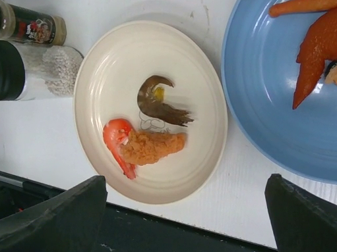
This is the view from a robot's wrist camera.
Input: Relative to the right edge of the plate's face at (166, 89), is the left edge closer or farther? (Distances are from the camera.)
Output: Farther
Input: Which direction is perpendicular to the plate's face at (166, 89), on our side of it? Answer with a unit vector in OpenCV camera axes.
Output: (-0.49, 0.14, -0.86)
